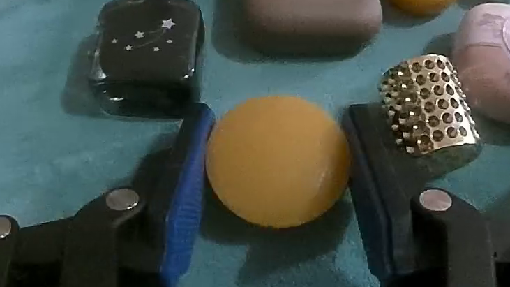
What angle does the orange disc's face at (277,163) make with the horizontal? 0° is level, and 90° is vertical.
7 degrees.
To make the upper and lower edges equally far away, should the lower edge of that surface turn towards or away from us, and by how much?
Turn it 15 degrees away from us.
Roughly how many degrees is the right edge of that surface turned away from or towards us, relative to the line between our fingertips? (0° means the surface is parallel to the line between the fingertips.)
1 degree away.
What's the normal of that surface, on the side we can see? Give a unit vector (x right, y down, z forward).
x=-0.01, y=-0.30, z=-0.95
